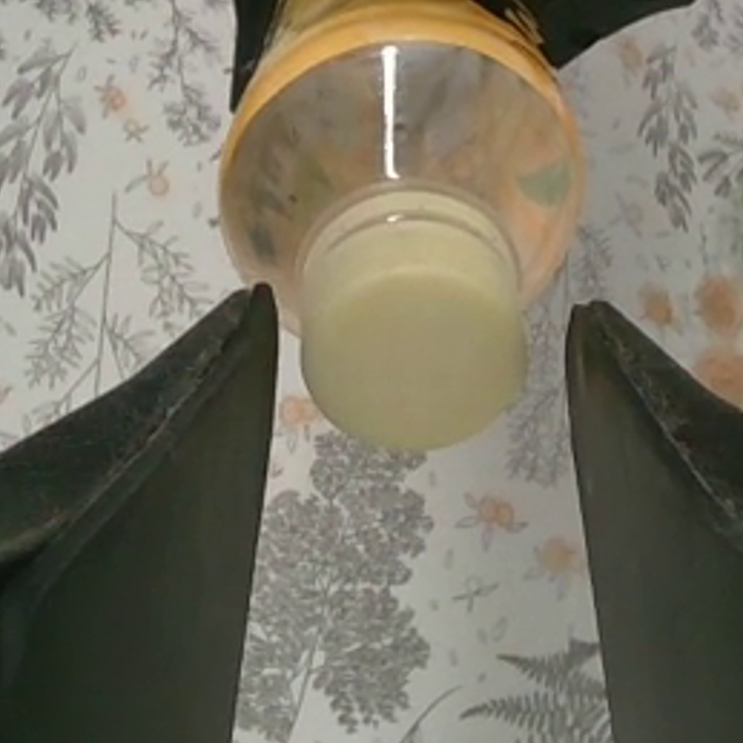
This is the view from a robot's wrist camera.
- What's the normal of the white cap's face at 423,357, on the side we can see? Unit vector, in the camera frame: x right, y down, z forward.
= x=-0.03, y=0.64, z=-0.77
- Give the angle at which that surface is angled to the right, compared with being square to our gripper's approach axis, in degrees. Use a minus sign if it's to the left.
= 1
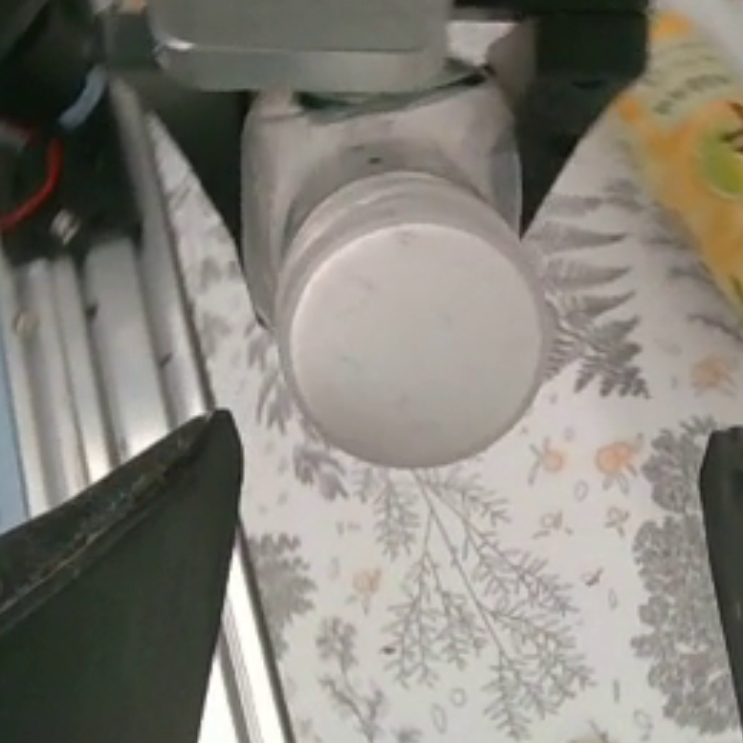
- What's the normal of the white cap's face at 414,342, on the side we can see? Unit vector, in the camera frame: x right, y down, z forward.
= x=0.05, y=0.32, z=-0.95
